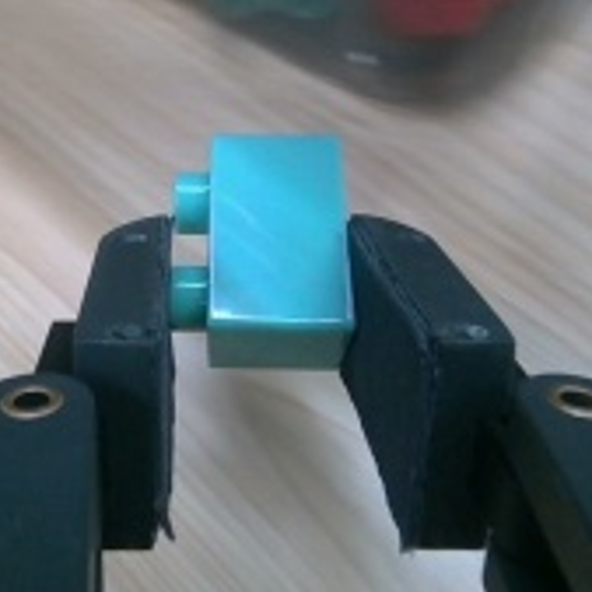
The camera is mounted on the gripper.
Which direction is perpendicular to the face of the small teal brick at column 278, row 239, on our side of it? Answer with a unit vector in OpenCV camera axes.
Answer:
(0.08, -0.53, -0.85)
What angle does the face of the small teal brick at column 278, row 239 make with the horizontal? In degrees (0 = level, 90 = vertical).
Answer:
7°
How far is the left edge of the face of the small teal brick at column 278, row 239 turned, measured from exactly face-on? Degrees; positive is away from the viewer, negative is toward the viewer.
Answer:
-4
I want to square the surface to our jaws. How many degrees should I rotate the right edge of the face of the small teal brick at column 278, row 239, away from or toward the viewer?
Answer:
turn it 2° away from the viewer
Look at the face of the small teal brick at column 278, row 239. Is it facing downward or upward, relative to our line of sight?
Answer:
upward
